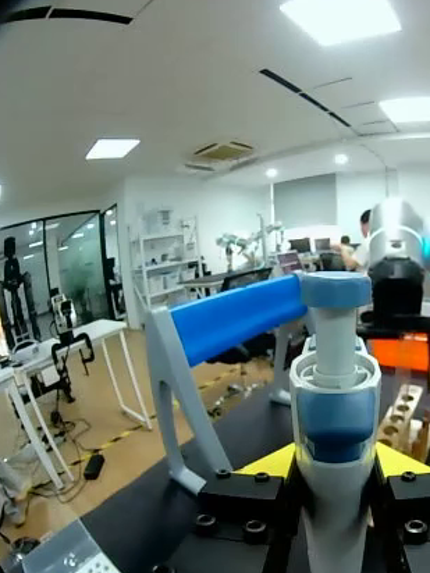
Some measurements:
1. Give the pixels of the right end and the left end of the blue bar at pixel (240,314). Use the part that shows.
(302,291) and (180,340)
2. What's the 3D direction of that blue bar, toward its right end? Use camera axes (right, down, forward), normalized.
x=0.73, y=-0.18, z=0.66
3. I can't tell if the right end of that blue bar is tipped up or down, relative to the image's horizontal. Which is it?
Up.
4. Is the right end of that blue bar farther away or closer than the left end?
Farther away.
